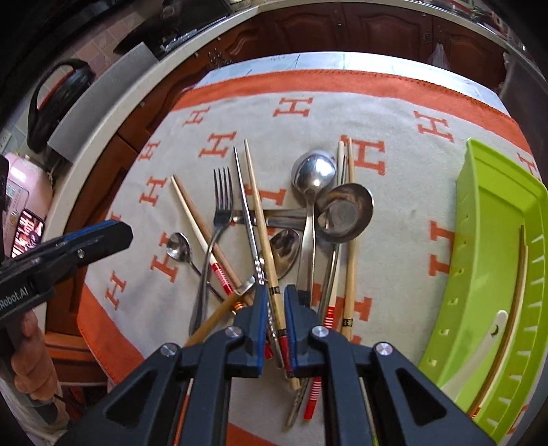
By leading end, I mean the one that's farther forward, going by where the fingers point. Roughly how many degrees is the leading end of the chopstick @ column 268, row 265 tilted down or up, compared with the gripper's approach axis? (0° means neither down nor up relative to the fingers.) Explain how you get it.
Ends: upper column 246, row 139; lower column 293, row 389
Axis, lower to upper (right, down, forward): x=-0.18, y=-0.84, z=0.52
Fingers: x=0.00, y=-0.19, z=0.98
Result: 47° up.
